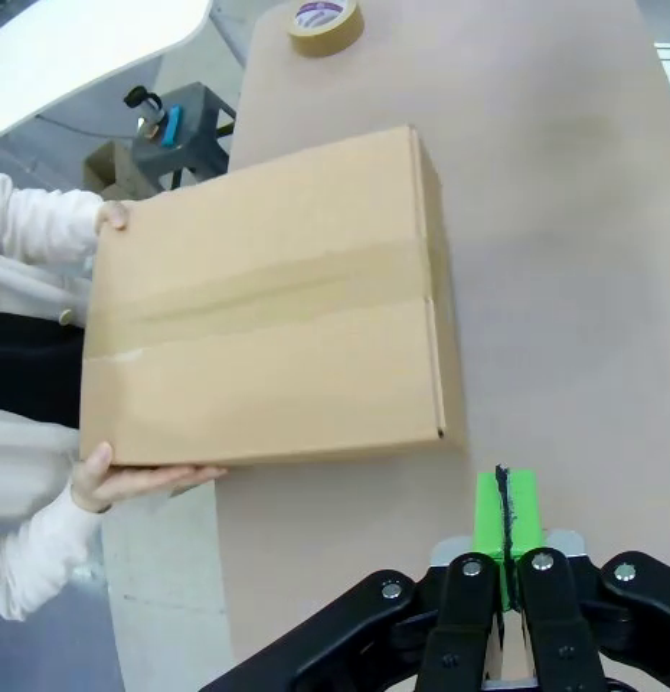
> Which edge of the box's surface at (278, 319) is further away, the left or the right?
the left edge
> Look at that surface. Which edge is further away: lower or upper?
the upper edge
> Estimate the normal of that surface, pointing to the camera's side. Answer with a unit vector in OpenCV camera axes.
[-0.38, -0.21, -0.90]
